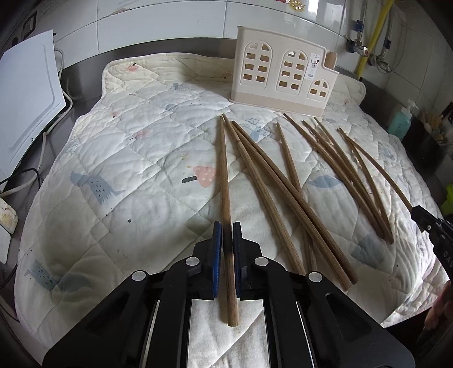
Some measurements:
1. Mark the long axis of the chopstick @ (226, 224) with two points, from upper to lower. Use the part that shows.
(221, 119) and (233, 326)
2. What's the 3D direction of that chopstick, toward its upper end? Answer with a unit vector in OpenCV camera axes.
[-0.05, -0.76, 0.64]
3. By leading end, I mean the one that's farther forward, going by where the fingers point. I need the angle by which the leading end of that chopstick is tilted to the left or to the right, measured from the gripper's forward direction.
To the left by 4 deg
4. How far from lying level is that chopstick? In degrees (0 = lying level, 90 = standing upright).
1 deg
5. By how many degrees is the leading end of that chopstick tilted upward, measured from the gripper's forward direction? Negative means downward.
34
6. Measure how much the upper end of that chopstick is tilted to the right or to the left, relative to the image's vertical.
To the left by 3 deg
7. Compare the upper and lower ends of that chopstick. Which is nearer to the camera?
The lower end
